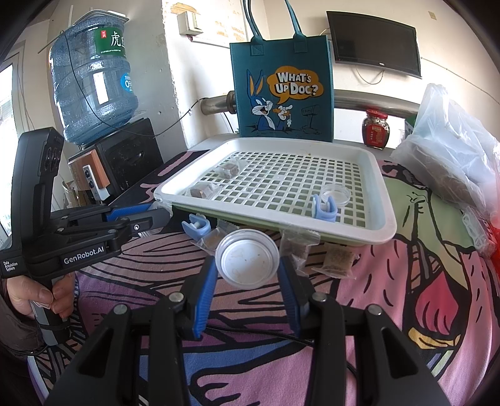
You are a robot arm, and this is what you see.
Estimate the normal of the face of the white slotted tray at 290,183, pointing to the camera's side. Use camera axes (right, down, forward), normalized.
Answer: x=-0.11, y=-0.82, z=-0.57
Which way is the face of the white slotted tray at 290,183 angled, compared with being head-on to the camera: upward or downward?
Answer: Up.
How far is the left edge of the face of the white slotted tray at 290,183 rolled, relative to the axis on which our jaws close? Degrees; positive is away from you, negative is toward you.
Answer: 7
